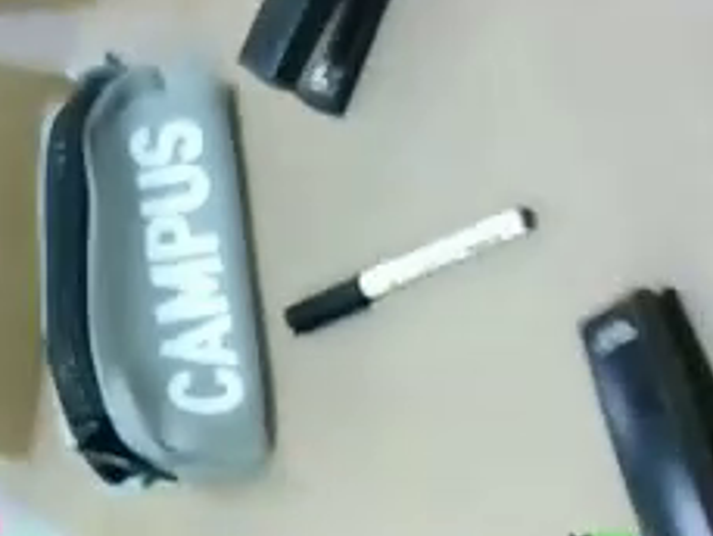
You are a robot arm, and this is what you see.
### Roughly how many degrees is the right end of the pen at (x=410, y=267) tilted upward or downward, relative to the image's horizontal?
24 deg upward

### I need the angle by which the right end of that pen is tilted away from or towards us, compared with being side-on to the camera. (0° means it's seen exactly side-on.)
32 deg towards us

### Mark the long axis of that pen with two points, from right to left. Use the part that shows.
(x=533, y=211) and (x=287, y=323)

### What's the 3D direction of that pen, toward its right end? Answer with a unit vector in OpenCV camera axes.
x=0.75, y=-0.35, z=-0.56

